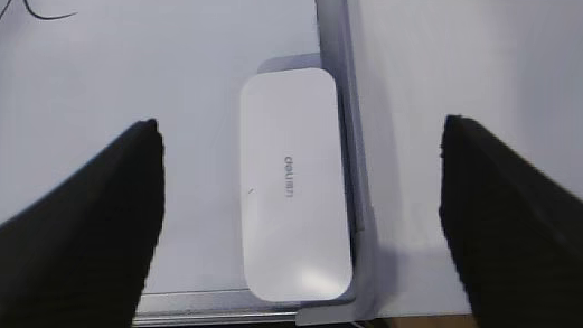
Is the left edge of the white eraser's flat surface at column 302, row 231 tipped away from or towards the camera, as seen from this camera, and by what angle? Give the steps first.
Normal (right, down, forward): x=-0.15, y=-0.11, z=-0.98
Result: Away from the camera by 8°.

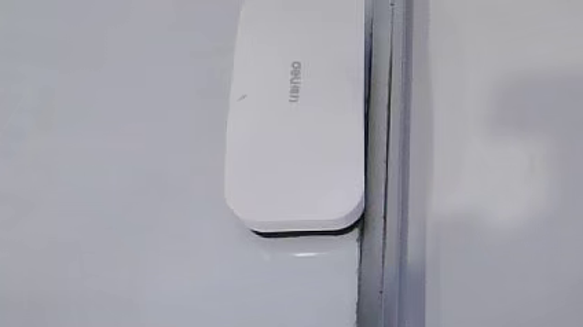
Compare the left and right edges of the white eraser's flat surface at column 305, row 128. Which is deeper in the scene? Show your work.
Normal (right, down, forward): x=-0.17, y=-0.54, z=-0.82
Result: The left edge.

